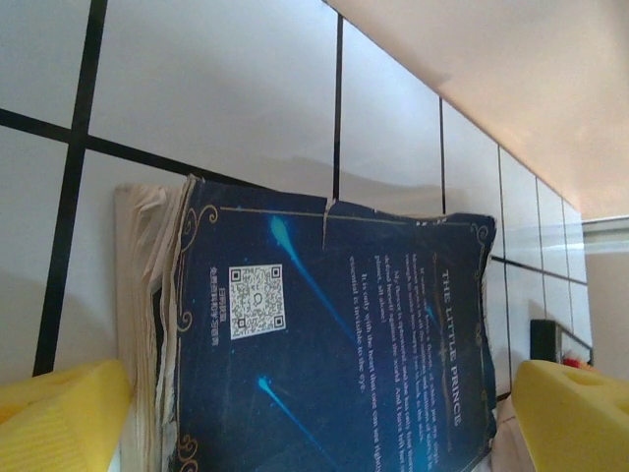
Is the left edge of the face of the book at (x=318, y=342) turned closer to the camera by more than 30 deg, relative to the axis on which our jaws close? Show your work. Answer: Normal (right, down, forward): (0.70, -0.09, -0.70)
Line between the fingertips: (1.00, 0.00, 0.00)
Result: yes
